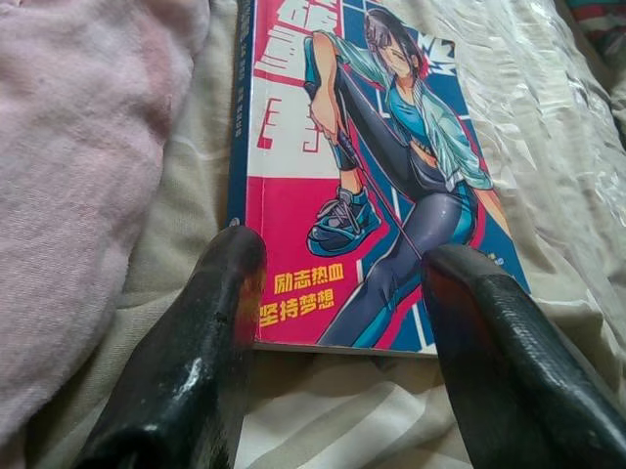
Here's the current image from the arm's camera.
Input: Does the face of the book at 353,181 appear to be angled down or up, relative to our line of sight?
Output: Up
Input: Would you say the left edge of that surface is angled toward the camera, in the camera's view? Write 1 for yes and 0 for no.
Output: 1
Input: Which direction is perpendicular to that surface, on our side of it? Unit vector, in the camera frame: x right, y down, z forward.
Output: [0.51, -0.39, -0.77]
